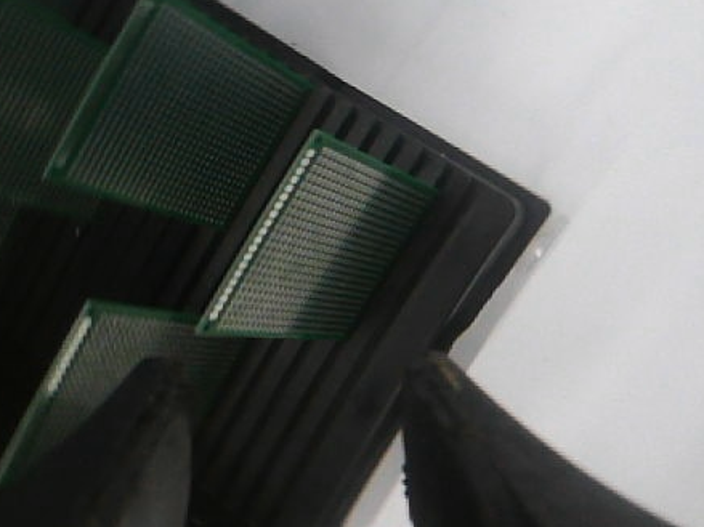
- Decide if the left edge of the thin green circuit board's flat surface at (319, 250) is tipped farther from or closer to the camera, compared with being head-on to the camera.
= closer
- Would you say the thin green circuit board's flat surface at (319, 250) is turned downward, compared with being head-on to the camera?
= yes
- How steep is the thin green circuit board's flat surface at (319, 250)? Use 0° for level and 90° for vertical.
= 74°
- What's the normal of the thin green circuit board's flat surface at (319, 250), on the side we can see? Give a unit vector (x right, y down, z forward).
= [0.71, 0.54, -0.46]
